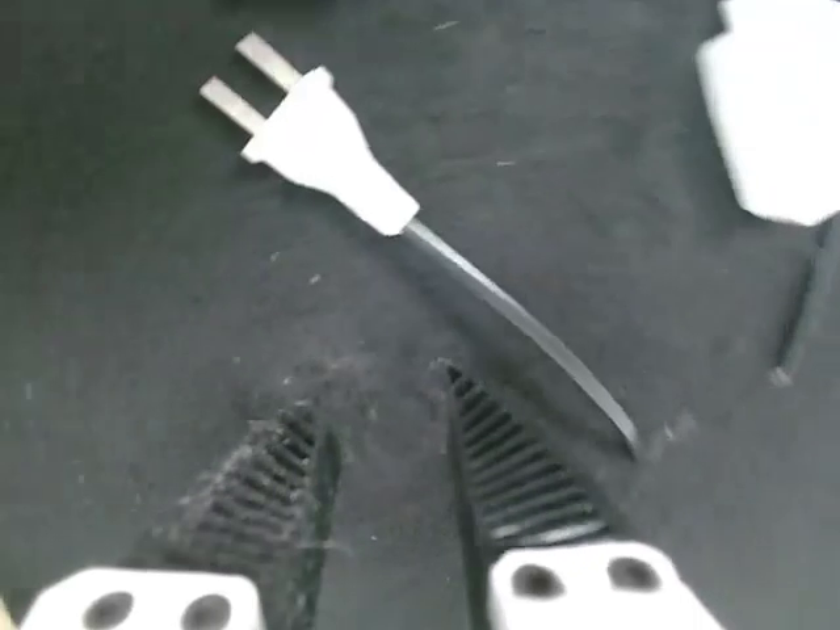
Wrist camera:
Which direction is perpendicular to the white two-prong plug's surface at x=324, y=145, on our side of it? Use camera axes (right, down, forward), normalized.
x=0.23, y=0.35, z=-0.91
